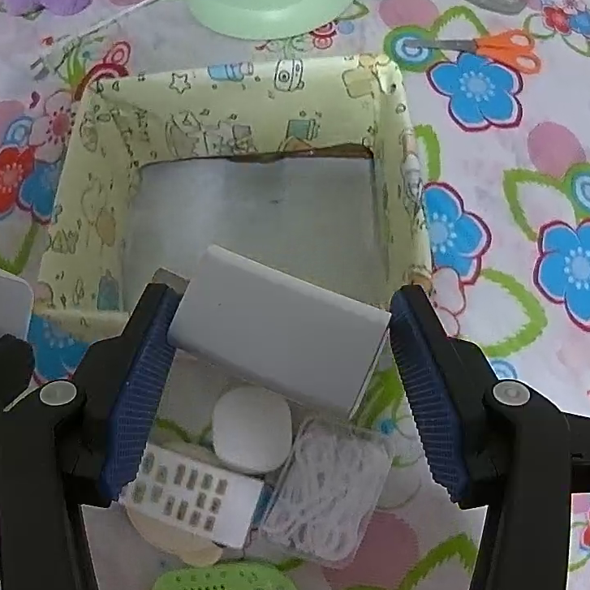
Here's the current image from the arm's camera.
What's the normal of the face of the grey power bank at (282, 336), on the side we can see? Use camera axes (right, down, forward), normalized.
x=-0.15, y=-0.11, z=-0.98

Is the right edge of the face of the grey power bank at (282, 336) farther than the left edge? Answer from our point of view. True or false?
false

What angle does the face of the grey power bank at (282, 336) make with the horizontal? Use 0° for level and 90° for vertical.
11 degrees

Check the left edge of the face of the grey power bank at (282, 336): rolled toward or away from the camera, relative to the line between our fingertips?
away

